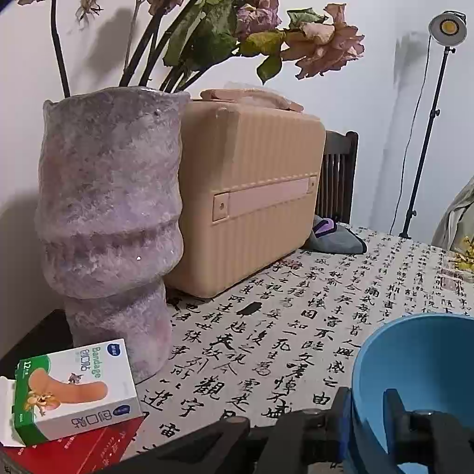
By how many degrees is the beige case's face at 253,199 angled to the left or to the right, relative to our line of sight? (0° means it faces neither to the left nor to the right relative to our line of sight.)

To the right by 56 degrees

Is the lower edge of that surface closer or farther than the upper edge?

Farther

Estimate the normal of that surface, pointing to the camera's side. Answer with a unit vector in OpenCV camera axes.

[0.80, 0.22, -0.56]

